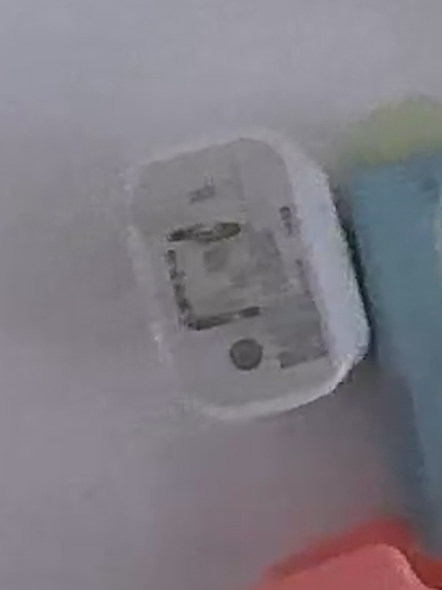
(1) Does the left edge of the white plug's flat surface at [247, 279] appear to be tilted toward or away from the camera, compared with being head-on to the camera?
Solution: Away from the camera
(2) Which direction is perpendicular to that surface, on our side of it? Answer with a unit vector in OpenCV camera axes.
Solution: [-0.25, 0.07, -0.97]
